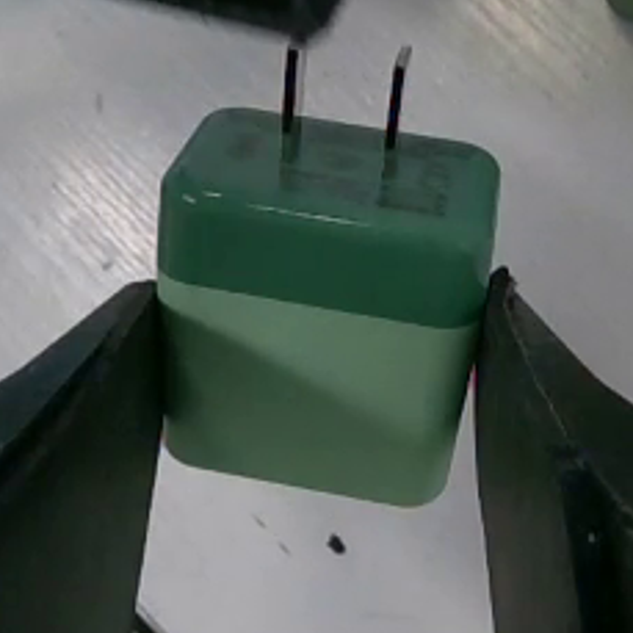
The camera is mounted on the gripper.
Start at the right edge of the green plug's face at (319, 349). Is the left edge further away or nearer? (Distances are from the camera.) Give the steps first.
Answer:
Normal (right, down, forward): [-0.18, 0.57, -0.80]
Result: further away
